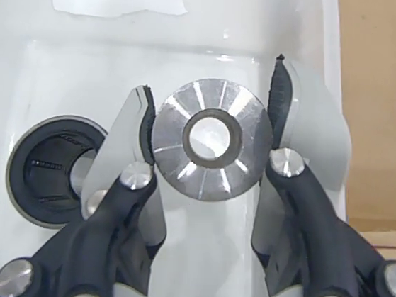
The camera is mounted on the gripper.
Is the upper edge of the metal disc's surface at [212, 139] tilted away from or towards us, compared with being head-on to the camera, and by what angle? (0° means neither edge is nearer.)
Away from us by 2 degrees.
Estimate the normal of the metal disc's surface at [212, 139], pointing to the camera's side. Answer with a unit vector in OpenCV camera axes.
(-0.03, -0.02, -1.00)
